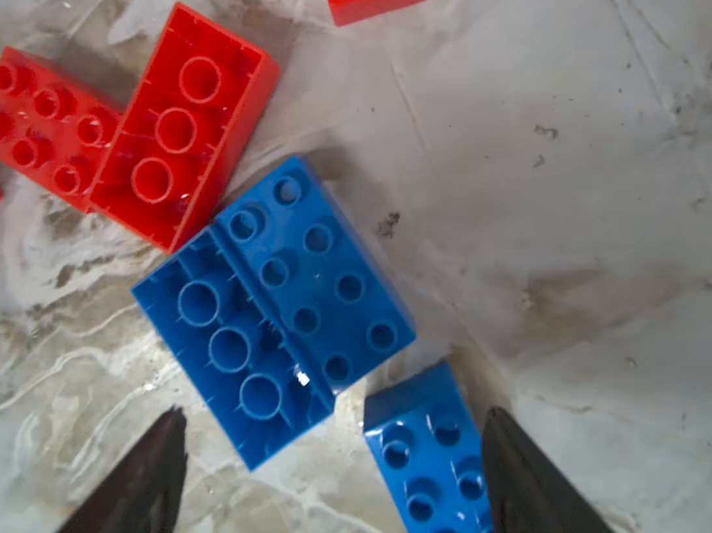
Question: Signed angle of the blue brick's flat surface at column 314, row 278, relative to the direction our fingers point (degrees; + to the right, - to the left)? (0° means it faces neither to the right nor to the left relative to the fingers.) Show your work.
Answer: Normal (right, down, forward): [-0.06, 0.21, -0.98]
Fingers: [-0.05, -0.60, 0.80]
Result: -7

